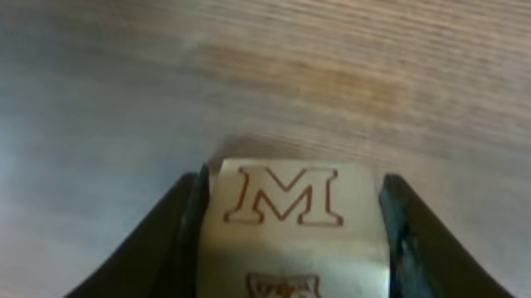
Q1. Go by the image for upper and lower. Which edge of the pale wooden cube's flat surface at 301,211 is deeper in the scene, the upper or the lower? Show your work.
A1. Normal (right, down, forward): [-0.05, -0.82, -0.57]
Result: Upper.

